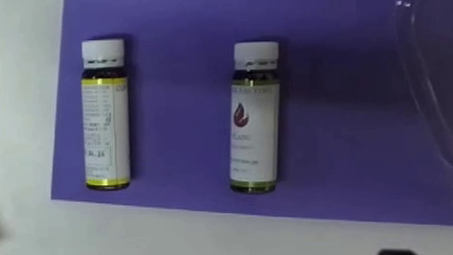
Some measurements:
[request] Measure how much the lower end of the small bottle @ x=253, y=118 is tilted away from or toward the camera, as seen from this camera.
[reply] 4 deg away from the camera
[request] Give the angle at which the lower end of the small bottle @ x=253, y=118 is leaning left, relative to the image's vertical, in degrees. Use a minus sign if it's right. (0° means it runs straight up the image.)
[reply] 2
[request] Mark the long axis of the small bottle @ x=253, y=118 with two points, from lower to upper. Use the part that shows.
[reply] x=250, y=193 and x=257, y=41
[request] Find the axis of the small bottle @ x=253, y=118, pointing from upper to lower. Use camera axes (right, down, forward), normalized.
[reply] [-0.02, 1.00, 0.09]
